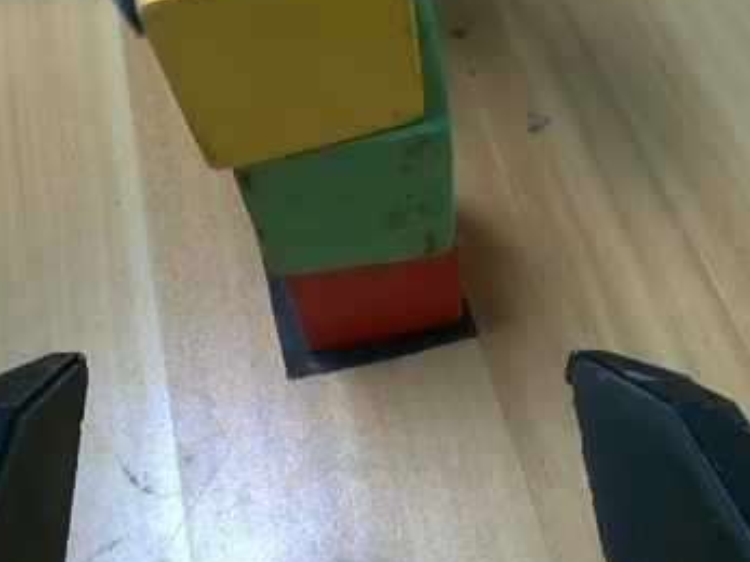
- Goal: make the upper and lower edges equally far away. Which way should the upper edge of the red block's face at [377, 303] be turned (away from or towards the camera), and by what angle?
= Turn it 59° away from the camera
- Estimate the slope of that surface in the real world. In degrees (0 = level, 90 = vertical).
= 90°
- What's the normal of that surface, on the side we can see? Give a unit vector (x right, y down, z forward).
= [0.19, 0.83, -0.52]
